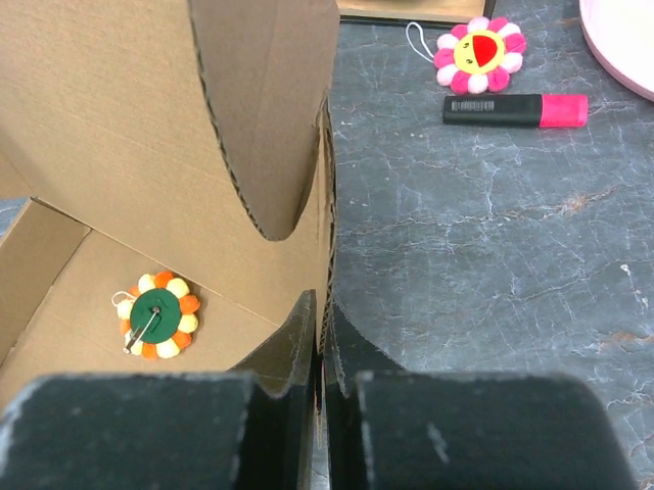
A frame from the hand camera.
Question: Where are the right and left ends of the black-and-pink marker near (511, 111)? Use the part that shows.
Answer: (588, 112) and (443, 109)

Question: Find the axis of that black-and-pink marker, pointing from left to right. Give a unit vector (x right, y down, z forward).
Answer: [0.97, 0.10, -0.24]

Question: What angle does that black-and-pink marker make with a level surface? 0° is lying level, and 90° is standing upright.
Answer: 4 deg

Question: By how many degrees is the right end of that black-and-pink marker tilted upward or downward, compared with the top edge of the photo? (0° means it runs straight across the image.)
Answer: 1 deg down

